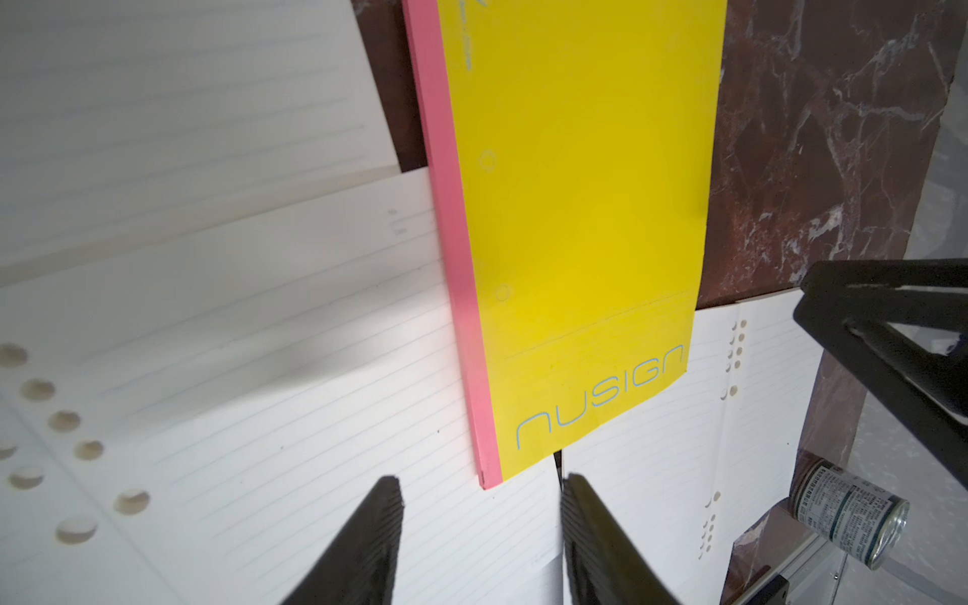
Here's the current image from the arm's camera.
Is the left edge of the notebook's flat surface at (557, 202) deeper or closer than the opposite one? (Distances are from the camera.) Closer.
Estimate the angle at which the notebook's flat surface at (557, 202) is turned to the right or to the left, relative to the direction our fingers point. 27° right.
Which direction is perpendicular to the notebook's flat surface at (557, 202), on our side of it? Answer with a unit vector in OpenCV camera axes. (0.45, 0.23, -0.86)
